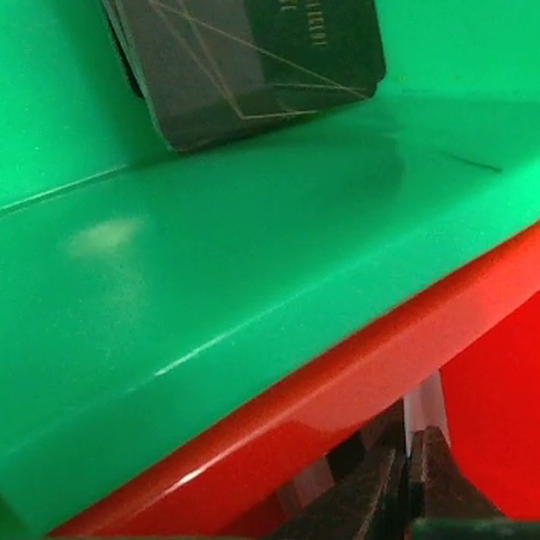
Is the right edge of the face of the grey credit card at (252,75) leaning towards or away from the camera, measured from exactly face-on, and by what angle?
away by 28 degrees

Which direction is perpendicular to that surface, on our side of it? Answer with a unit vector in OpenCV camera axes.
x=0.49, y=0.14, z=-0.86

